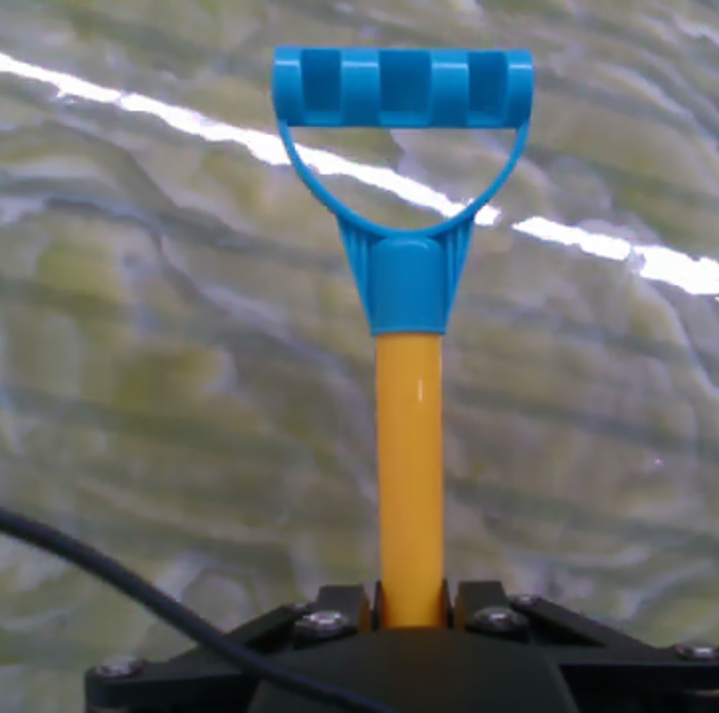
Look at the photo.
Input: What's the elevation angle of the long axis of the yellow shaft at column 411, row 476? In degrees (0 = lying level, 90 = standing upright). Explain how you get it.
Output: Ends: upper column 412, row 333; lower column 410, row 626
Axis, lower to upper (right, down, forward): (0.01, -1.00, 0.09)
Up: (0.19, -0.31, -0.93)
Result: 13°.
